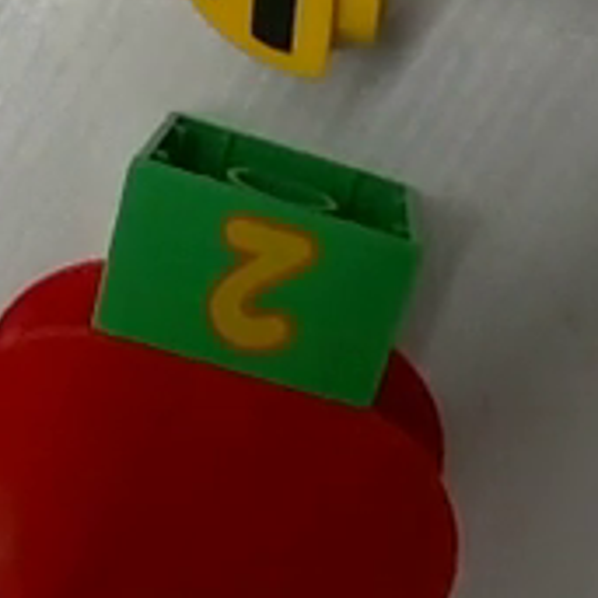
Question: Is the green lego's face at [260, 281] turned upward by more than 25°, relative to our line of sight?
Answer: no

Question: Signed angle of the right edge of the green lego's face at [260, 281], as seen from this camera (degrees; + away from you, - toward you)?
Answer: -4

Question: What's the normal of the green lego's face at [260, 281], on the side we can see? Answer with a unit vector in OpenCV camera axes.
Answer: x=-0.03, y=0.25, z=-0.97

